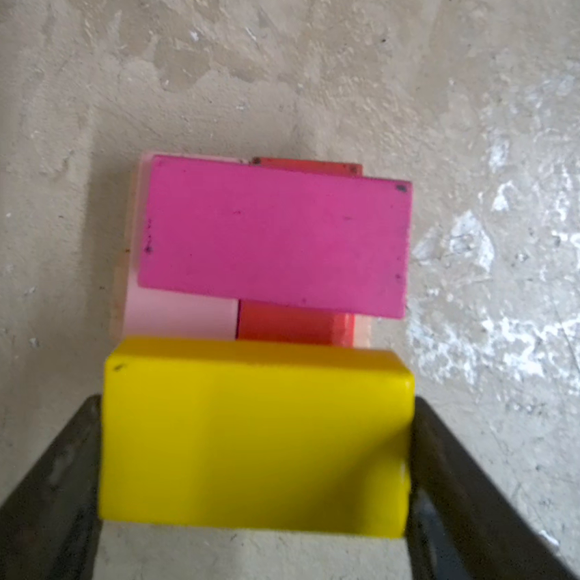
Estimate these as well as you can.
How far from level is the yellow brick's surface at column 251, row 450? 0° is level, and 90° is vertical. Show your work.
Normal (right, down, forward): [0.06, 0.21, -0.98]
Up: [0.01, 0.15, -0.99]
Result: 4°

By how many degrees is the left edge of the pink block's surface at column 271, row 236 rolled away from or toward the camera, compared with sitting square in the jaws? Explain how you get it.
Normal (right, down, forward): [0.03, 0.16, -0.99]
Line between the fingertips: [1.00, -0.02, 0.09]
Result: away by 3°

